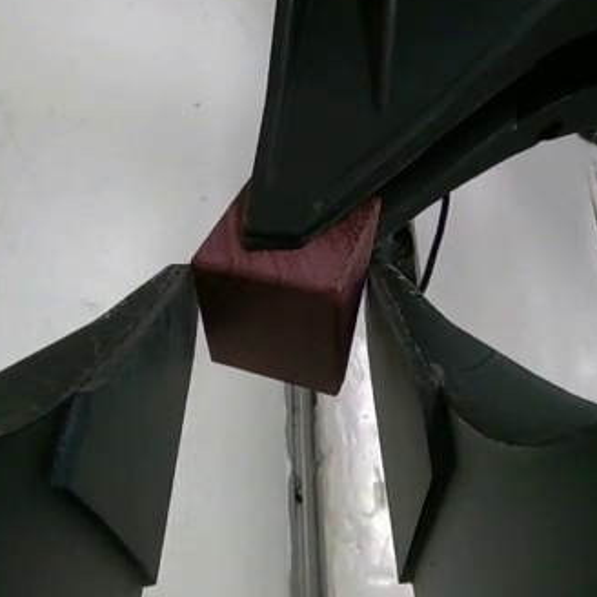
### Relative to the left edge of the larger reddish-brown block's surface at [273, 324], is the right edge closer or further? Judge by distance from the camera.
Closer.

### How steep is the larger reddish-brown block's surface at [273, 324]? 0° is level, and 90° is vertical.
85°.

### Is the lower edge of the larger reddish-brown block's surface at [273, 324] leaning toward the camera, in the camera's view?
No.

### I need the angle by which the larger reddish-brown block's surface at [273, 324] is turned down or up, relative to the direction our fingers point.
Up by 14°.

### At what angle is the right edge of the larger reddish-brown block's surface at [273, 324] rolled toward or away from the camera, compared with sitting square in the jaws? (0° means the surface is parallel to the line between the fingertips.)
Toward by 18°.

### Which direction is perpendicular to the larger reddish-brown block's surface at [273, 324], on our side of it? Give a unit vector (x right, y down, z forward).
x=-0.31, y=0.67, z=-0.67

